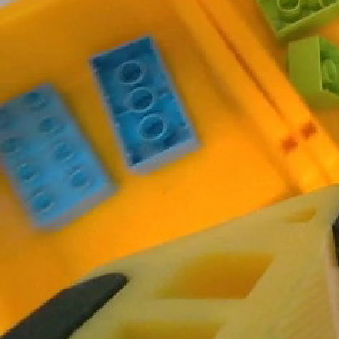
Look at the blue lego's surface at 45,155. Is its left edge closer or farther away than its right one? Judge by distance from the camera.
Farther away.

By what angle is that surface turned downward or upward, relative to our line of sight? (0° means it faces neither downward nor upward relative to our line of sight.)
14 degrees up.

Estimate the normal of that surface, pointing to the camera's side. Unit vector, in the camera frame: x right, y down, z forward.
x=-0.18, y=-0.20, z=-0.96

